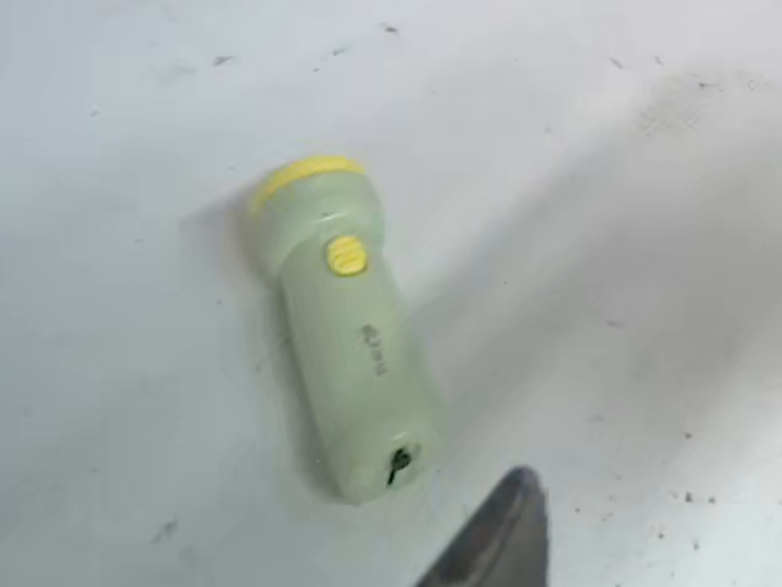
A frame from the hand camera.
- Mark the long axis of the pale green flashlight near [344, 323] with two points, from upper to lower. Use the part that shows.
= [293, 162] and [397, 490]
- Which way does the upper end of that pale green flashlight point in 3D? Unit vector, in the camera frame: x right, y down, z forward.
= [-0.32, -0.80, 0.51]
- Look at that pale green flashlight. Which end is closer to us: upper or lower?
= the lower end
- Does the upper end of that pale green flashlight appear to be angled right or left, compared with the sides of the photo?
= left
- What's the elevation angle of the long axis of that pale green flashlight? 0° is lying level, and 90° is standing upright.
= 4°
